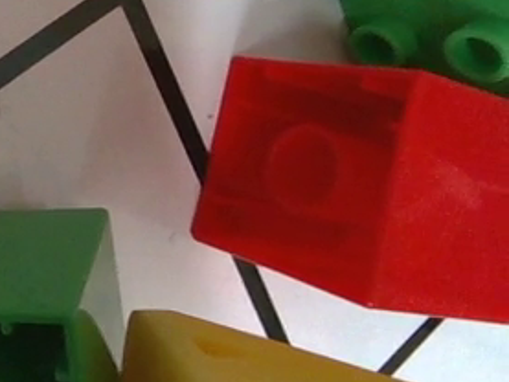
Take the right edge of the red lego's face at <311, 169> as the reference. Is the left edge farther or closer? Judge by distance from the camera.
farther
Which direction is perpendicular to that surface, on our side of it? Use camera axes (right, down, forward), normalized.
(-0.64, -0.12, -0.76)
